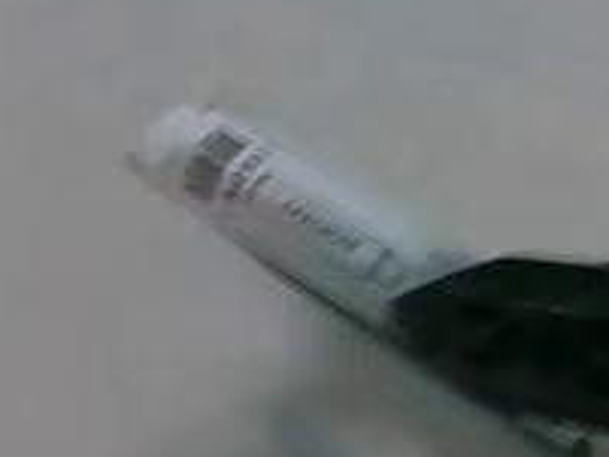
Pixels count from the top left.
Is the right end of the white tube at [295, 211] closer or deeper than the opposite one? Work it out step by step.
Ends: right [440, 301]; left [149, 121]
Axis, left to right (right, down, forward): (0.79, 0.50, -0.35)
Result: closer

